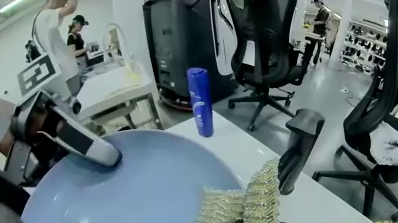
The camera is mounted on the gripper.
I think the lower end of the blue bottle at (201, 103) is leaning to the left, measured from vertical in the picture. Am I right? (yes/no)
No.
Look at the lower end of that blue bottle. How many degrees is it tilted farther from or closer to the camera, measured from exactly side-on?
Farther by 28°.
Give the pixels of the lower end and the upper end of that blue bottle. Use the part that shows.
(207, 136) and (196, 67)
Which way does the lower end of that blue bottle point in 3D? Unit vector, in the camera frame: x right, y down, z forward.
x=0.15, y=0.86, z=0.49
